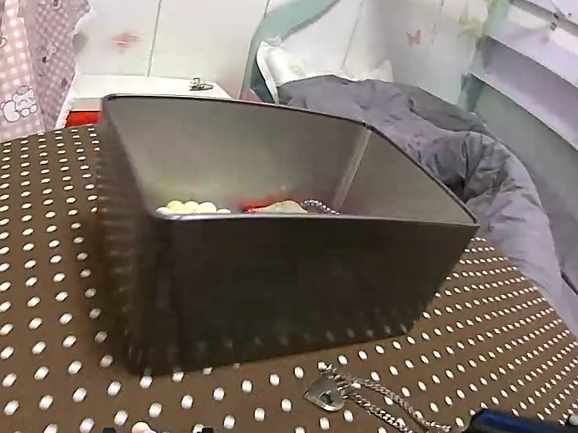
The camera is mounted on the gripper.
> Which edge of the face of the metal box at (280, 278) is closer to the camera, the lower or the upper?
Upper
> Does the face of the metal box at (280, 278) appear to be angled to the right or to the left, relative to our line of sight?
Right
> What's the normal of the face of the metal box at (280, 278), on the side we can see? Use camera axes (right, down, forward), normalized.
[0.44, 0.58, -0.69]
